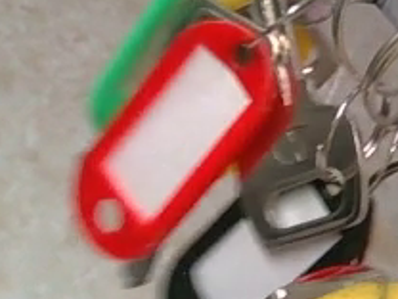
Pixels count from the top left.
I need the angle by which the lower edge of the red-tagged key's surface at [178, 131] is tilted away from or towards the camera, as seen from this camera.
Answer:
away by 1°
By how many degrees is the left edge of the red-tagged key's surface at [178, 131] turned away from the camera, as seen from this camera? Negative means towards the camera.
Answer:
31
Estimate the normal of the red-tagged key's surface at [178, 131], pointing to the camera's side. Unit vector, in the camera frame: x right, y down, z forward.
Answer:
[-0.50, 0.04, -0.87]
